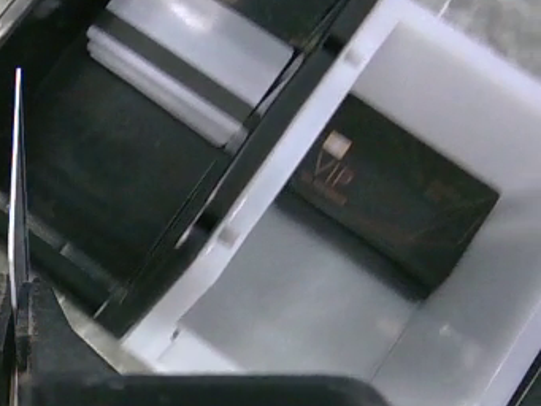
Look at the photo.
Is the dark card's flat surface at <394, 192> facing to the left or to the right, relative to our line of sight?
to the right
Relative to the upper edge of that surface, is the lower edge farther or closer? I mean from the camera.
closer
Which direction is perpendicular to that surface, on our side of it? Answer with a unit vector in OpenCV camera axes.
[0.30, -0.13, -0.95]
